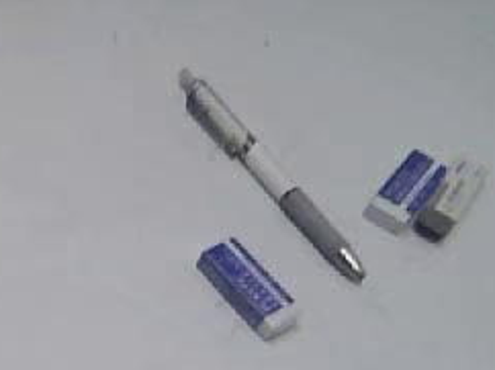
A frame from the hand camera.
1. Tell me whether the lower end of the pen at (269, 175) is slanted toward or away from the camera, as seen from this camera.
toward
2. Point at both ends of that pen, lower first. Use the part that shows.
(363, 279) and (178, 74)
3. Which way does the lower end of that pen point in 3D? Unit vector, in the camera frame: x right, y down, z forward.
x=0.59, y=0.69, z=-0.42
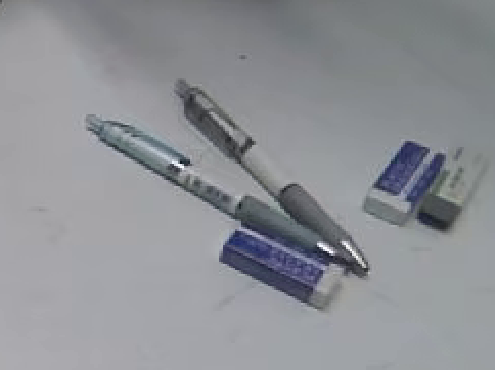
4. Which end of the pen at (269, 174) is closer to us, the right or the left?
right
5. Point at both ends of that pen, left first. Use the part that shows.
(174, 85) and (371, 269)
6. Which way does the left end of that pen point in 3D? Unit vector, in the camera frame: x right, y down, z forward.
x=-0.60, y=-0.62, z=0.50
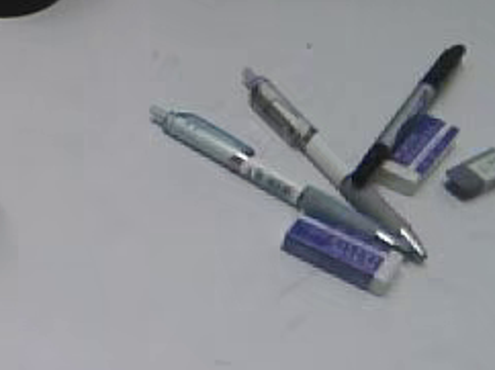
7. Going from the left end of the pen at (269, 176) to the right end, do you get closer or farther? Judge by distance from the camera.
closer
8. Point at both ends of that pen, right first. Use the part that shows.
(394, 247) and (151, 109)
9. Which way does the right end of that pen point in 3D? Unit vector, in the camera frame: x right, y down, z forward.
x=0.80, y=0.50, z=-0.33
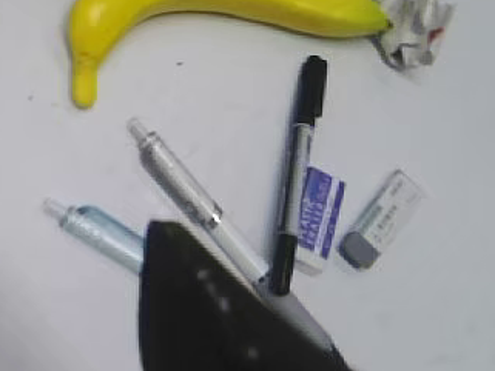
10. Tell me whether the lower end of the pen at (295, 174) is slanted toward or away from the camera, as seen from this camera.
toward
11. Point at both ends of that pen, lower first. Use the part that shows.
(276, 295) and (315, 55)
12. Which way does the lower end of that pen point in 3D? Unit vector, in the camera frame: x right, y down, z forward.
x=-0.18, y=0.84, z=-0.51
